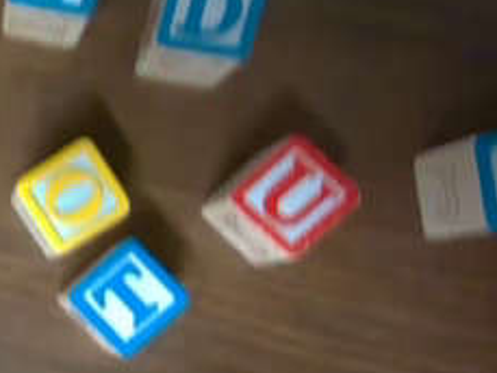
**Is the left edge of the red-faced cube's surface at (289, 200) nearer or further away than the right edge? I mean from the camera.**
nearer

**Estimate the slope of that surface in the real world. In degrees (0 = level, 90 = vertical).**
0 degrees

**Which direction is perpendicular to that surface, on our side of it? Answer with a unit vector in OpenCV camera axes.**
x=0.33, y=-0.14, z=-0.93

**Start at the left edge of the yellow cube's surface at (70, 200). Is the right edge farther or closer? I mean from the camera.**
farther

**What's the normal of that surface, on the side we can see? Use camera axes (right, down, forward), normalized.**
x=0.34, y=-0.14, z=-0.93

